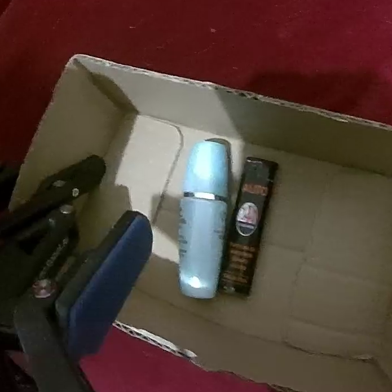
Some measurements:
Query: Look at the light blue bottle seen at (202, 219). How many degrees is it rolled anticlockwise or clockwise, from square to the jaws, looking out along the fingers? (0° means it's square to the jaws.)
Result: 2° clockwise
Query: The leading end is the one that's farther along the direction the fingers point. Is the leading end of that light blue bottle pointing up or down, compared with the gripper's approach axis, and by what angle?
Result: 53° up
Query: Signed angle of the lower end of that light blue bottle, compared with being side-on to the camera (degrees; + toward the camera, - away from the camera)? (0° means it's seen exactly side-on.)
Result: 3
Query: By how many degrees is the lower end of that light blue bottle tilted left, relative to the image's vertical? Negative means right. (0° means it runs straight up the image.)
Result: 4
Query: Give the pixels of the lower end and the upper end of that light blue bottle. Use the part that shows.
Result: (198, 298) and (209, 140)
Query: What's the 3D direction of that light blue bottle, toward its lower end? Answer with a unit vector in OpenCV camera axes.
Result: [-0.10, 0.99, -0.12]
